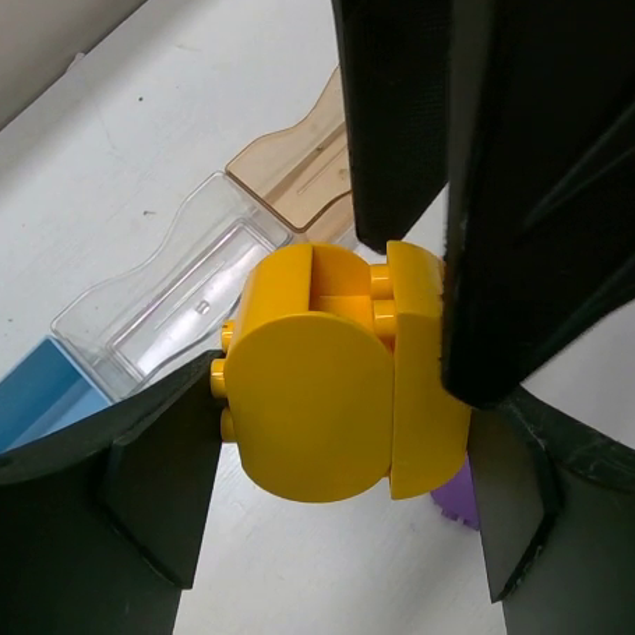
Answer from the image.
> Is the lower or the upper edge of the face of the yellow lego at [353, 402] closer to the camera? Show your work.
Normal (right, down, forward): x=-0.01, y=0.54, z=-0.84
Result: upper
